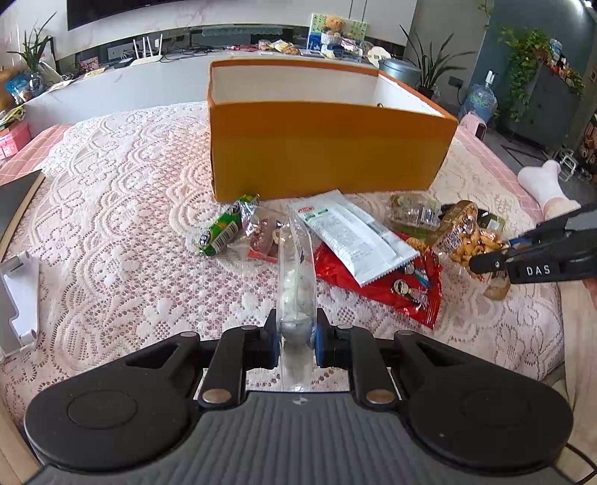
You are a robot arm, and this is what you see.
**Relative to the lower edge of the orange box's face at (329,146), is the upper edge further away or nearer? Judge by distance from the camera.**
nearer

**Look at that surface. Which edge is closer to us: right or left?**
the left edge

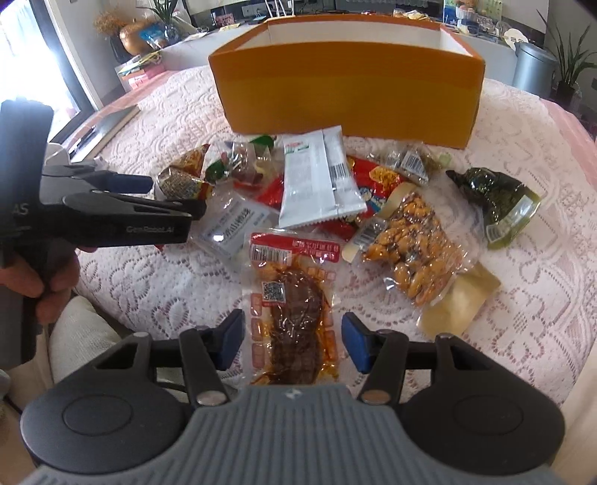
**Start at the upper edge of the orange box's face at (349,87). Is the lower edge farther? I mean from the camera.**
yep

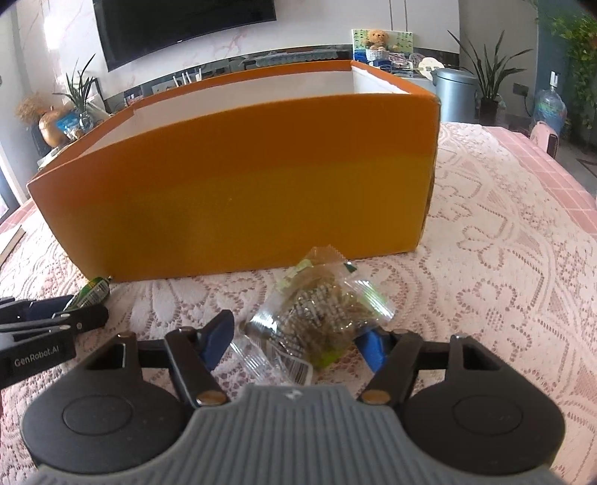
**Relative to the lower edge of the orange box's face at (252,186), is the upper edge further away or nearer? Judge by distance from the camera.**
nearer

